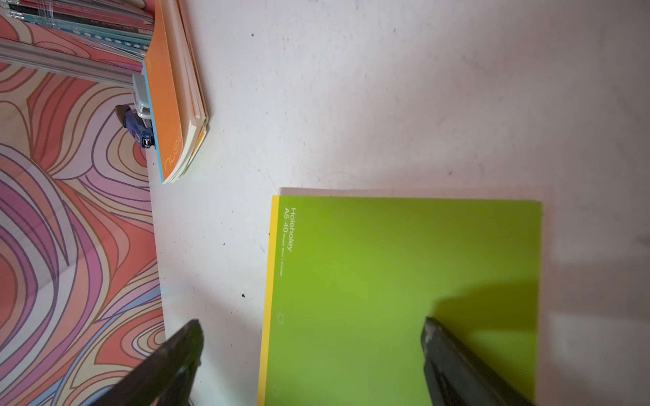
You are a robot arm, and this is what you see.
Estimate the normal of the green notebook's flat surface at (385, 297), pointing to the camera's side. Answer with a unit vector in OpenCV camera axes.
[-0.61, 0.02, -0.79]
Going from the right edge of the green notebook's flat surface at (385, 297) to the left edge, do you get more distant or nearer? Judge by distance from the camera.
more distant
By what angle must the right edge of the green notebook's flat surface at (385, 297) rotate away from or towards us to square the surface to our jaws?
turn it 40° away from us
